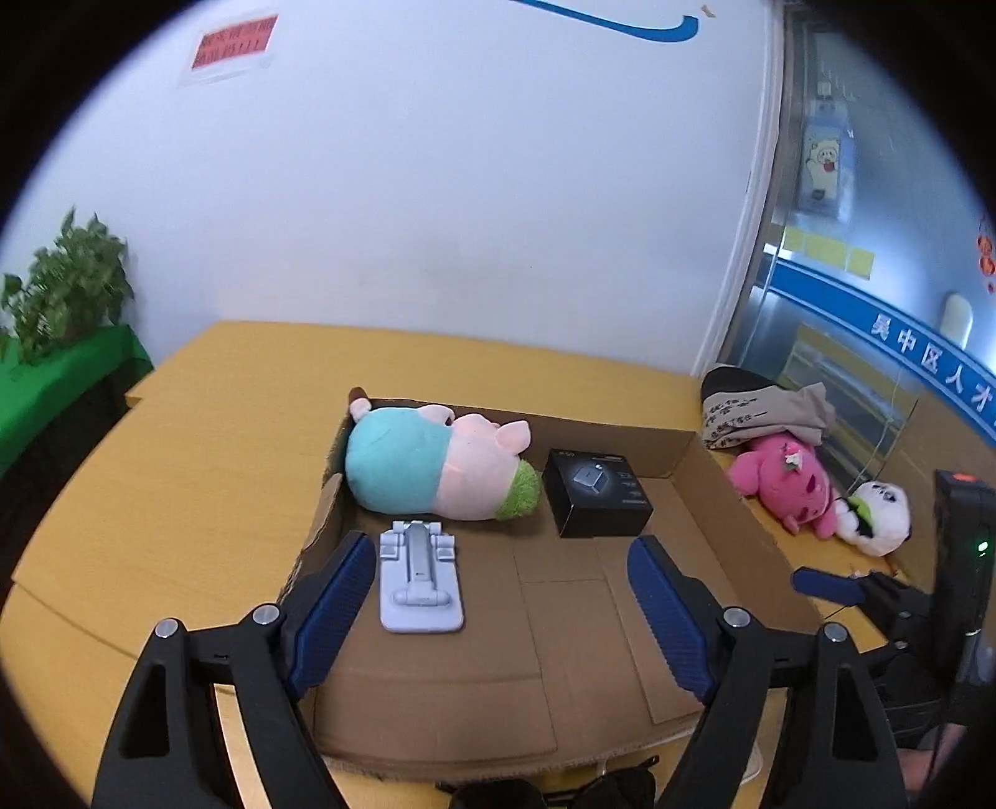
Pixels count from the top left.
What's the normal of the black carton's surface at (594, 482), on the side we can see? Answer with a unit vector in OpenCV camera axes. (0.19, -0.86, -0.47)
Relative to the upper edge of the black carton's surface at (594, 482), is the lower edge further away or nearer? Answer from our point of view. Nearer
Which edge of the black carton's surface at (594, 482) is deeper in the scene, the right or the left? Right
